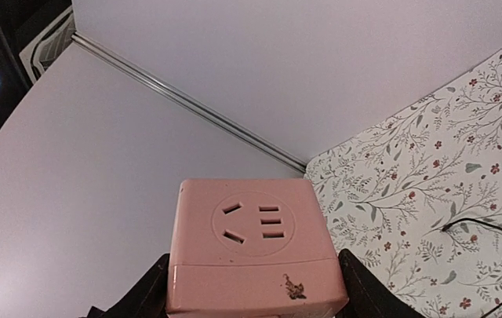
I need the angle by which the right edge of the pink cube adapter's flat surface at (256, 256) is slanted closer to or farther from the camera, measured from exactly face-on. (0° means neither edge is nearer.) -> farther by 5 deg
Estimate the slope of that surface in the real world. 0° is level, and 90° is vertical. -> 63 deg
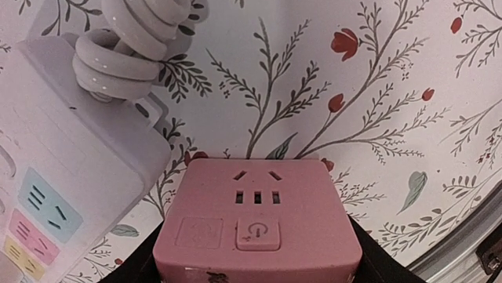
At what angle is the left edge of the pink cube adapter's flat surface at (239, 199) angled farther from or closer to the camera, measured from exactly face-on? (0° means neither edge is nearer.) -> closer by 1 deg
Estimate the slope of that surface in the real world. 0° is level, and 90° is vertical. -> 89 deg
